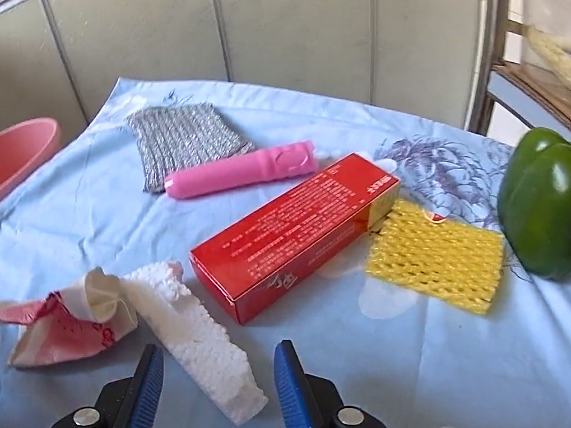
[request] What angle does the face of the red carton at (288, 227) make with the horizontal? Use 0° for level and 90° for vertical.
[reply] 3°
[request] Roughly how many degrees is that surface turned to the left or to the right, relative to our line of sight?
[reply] right by 1°
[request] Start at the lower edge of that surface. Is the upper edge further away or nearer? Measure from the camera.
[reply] further away
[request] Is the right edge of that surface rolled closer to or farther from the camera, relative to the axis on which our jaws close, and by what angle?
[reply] closer by 9°
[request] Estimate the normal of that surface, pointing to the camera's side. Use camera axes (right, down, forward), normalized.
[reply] [0.00, -0.72, -0.70]
